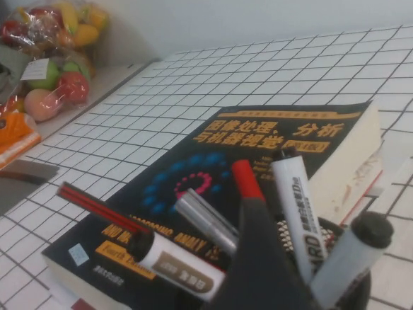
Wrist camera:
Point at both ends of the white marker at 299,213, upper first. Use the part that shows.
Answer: 281,149 and 318,281
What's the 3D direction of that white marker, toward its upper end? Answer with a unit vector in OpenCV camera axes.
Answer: (-0.24, -0.97, 0.10)
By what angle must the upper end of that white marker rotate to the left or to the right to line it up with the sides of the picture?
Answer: turn it 16 degrees right
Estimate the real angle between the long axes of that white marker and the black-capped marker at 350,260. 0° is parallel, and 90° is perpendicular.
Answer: 53 degrees
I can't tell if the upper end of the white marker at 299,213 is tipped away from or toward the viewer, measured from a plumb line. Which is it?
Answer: away
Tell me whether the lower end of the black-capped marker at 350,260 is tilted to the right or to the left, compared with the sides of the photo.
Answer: left
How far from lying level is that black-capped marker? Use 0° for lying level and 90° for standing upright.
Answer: 53 degrees
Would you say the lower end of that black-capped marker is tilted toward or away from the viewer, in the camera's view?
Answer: away
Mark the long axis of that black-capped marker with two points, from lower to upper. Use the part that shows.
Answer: 317,303 and 383,216
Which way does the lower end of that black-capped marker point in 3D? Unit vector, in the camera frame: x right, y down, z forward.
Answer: (-0.27, 0.76, 0.59)
